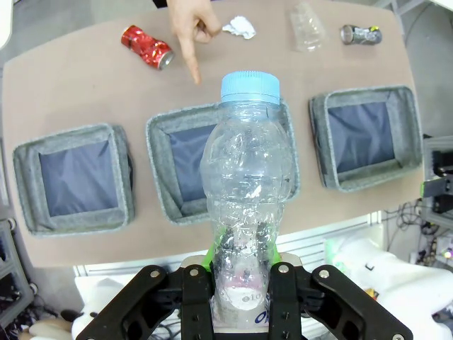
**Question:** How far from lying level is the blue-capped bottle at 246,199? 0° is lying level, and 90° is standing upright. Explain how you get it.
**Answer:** Ends: upper 252,71; lower 236,327
Axis, lower to upper (right, down, forward): [0.06, -1.00, 0.07]
Up: [0.08, 0.08, -0.99]
Result: 8°

